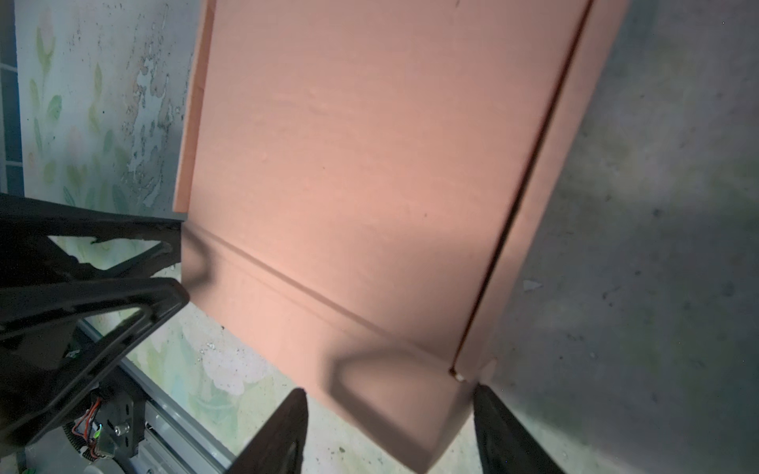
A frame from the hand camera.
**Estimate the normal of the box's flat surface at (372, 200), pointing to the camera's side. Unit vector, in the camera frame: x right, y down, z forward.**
x=-0.45, y=0.03, z=-0.89

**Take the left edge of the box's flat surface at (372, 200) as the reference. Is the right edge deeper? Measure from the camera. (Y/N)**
N

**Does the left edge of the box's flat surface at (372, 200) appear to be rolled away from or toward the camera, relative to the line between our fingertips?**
away from the camera

